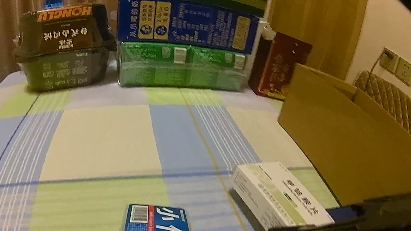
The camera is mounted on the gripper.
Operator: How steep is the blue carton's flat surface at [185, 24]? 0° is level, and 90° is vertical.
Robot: 89°
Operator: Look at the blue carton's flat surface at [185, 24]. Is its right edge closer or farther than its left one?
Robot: farther
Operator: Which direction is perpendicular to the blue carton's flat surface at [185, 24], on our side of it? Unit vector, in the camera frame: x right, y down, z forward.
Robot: x=0.30, y=0.49, z=-0.82
